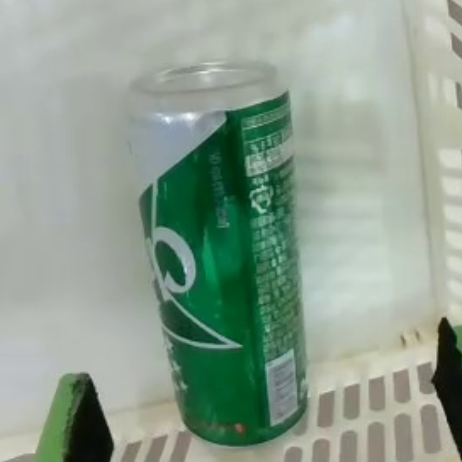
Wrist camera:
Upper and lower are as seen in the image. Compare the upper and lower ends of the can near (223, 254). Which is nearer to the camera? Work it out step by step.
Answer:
Ends: upper (203, 63); lower (244, 445)
Axis, lower to upper (right, down, forward): x=-0.09, y=-0.90, z=-0.44
Result: the upper end
